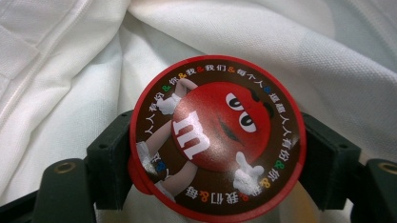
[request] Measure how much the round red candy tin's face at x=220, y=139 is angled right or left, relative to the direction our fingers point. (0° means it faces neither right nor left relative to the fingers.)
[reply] left by 2 deg
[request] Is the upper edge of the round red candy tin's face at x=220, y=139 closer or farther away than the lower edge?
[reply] farther away
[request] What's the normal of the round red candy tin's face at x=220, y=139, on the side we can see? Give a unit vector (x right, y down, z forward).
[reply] (0.00, -0.36, -0.93)
